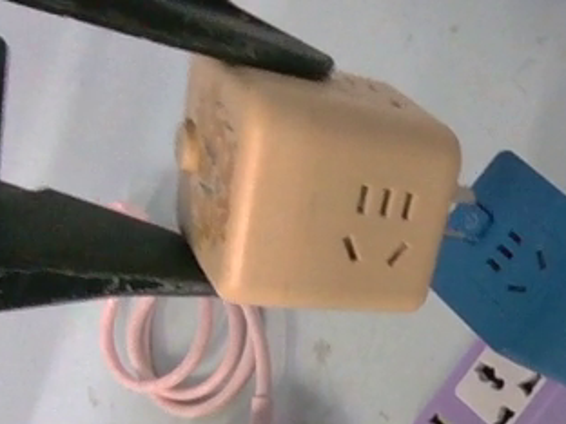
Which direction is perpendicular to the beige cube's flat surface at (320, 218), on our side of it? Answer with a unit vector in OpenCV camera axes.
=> x=0.25, y=0.35, z=-0.90
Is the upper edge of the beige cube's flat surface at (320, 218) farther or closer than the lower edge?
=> closer
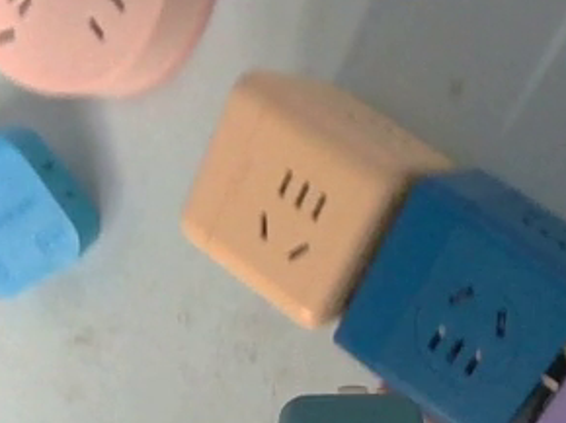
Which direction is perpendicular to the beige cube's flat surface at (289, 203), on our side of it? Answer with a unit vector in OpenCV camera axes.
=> x=-0.49, y=0.05, z=-0.87
